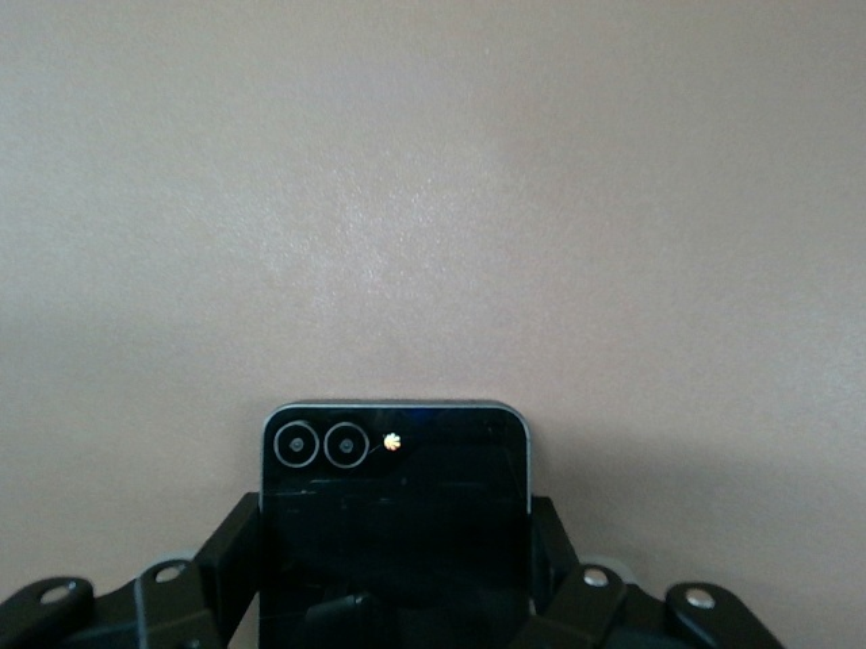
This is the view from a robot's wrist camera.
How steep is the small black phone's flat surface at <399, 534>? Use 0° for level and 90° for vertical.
4°
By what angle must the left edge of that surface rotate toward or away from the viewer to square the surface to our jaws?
turn it away from the viewer by 1°
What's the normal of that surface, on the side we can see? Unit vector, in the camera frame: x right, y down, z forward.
x=0.02, y=-0.08, z=-1.00
